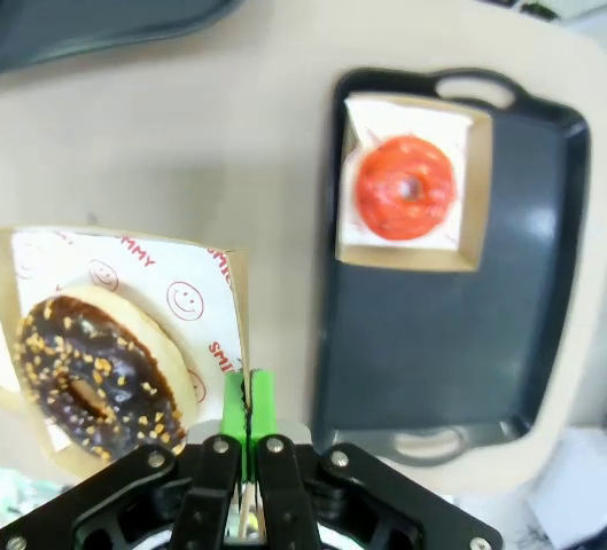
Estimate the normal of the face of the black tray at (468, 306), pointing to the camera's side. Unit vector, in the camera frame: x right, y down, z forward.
[0.09, 0.26, -0.96]
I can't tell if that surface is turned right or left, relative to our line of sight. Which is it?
right
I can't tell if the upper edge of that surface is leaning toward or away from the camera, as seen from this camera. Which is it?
toward
